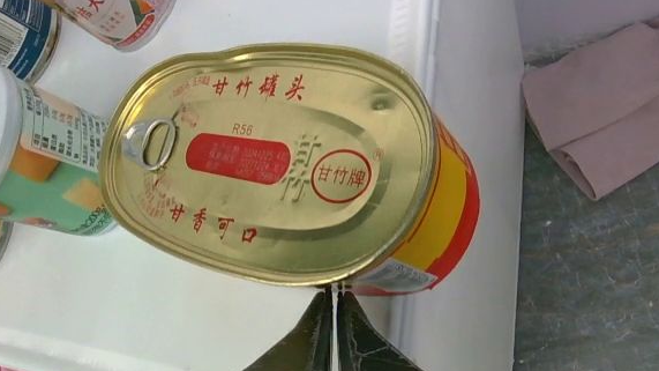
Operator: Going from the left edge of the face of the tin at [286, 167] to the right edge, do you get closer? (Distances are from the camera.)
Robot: Yes
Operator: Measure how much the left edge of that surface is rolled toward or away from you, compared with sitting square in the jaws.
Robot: 28° away
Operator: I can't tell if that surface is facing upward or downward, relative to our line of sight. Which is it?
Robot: Up
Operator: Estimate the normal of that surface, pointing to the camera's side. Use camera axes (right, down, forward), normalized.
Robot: [-0.48, -0.36, -0.80]
